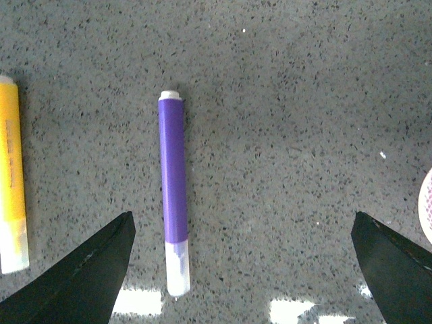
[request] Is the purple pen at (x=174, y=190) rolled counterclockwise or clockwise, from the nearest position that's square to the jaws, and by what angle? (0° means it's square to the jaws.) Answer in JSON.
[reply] {"direction": "counterclockwise", "degrees": 4}
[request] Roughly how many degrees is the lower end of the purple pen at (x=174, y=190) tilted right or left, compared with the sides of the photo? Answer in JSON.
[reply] {"direction": "right", "degrees": 3}
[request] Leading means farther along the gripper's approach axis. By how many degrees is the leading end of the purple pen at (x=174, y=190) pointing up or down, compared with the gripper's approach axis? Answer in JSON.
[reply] {"direction": "up", "degrees": 61}
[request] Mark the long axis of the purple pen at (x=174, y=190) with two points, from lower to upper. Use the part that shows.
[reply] (x=179, y=296) and (x=169, y=90)
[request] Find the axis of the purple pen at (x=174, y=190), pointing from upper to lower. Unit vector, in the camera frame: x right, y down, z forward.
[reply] (0.04, 1.00, 0.01)
